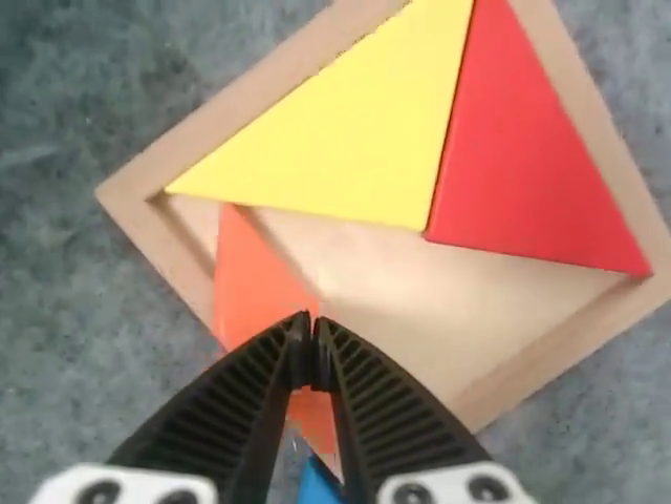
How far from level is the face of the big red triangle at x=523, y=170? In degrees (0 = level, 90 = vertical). 0°
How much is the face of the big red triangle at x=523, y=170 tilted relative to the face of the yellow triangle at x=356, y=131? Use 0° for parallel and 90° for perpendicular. 2°
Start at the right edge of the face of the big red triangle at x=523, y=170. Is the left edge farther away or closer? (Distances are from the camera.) closer
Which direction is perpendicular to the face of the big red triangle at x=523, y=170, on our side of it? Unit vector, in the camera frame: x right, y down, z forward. (0.12, 0.22, -0.97)
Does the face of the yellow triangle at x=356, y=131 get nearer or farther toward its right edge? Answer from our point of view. farther
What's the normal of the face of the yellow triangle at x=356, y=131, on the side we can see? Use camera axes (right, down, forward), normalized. (0.11, 0.25, -0.96)
